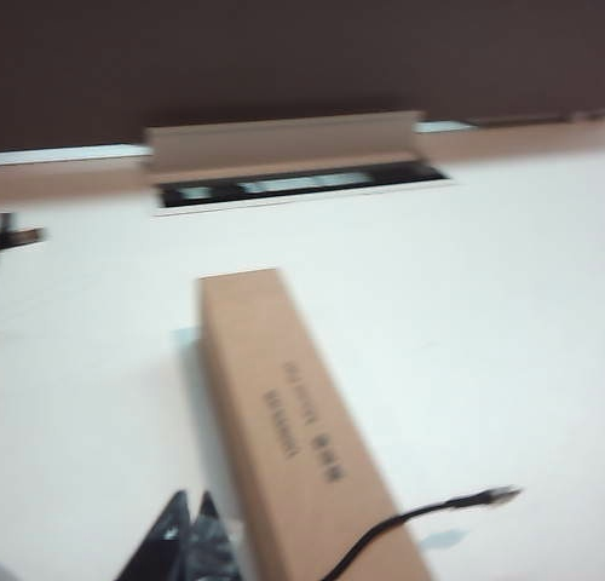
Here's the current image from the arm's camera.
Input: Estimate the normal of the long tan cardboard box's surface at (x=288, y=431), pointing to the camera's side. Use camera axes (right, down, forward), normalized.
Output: (0.10, -0.78, -0.62)
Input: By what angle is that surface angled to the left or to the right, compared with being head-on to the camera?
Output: 6° to the right
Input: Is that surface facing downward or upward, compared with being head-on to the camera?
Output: upward
